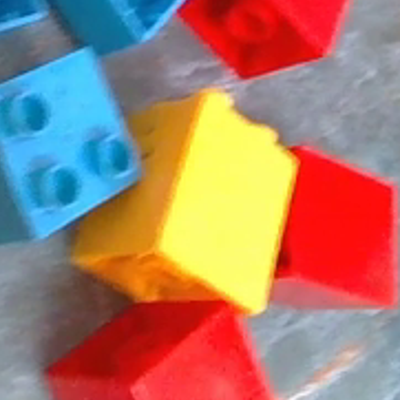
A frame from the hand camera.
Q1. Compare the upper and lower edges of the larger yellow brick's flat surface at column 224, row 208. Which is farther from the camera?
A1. Upper.

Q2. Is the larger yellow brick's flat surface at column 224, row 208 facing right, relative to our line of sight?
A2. Yes.

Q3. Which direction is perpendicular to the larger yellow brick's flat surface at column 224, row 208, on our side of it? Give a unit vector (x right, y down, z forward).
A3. x=0.67, y=-0.11, z=-0.73

